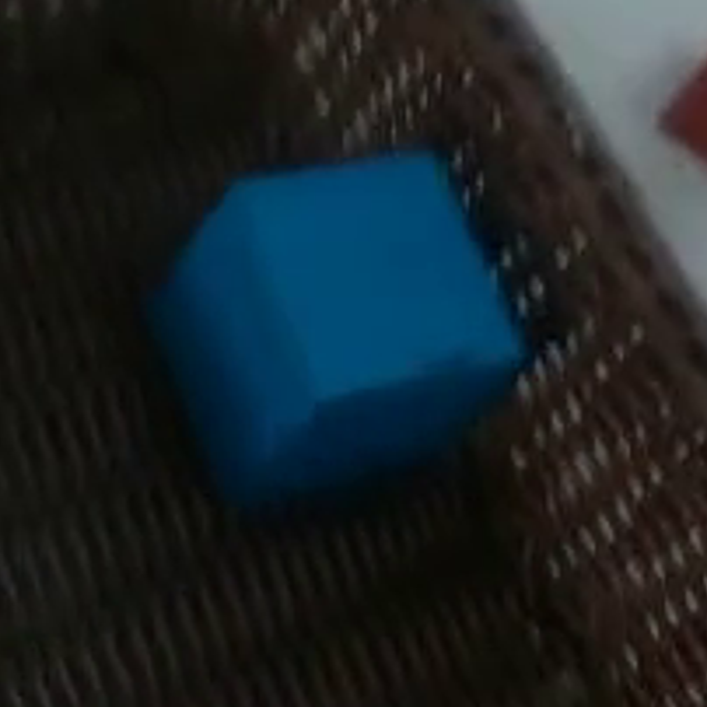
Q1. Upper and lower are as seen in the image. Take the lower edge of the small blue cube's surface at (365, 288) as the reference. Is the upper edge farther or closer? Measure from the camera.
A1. farther

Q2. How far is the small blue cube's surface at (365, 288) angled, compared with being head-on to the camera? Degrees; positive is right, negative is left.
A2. 23

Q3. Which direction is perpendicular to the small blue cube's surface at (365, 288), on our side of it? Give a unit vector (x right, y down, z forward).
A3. (0.35, -0.46, -0.82)

